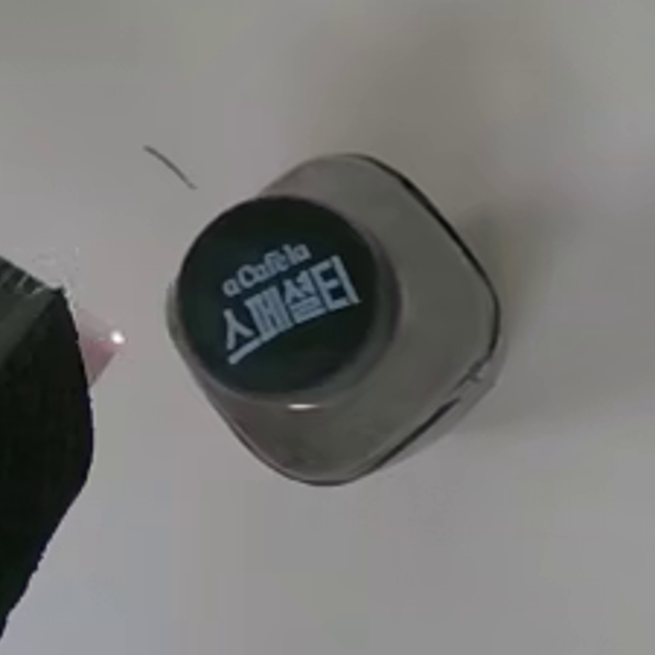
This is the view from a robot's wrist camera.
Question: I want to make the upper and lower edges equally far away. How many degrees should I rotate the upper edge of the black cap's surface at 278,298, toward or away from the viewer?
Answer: Turn it toward the viewer by 5°

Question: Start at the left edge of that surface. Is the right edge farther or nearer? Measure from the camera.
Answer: Nearer

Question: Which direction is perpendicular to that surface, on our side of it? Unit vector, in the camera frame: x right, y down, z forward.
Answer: [-0.20, -0.06, -0.98]

